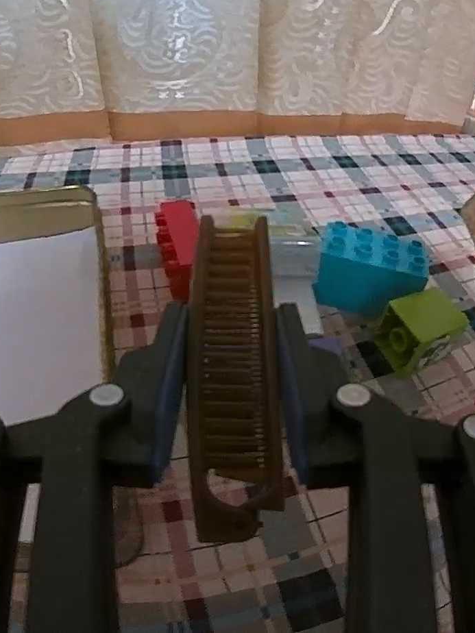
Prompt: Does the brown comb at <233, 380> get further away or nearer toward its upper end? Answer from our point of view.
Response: further away

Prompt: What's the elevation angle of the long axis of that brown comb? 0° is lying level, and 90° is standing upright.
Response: 16°

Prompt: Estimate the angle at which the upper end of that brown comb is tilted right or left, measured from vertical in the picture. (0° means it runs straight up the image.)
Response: left by 3°

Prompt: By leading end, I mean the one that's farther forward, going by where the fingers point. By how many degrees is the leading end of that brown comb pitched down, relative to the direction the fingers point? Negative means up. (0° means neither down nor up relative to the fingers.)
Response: -35

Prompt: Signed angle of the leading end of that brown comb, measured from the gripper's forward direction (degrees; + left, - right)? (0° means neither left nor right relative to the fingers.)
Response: 3

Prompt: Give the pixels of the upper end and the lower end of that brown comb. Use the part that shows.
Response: <223, 214> and <243, 543>

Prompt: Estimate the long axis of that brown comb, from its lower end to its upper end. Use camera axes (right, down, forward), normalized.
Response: (-0.06, -0.90, 0.43)

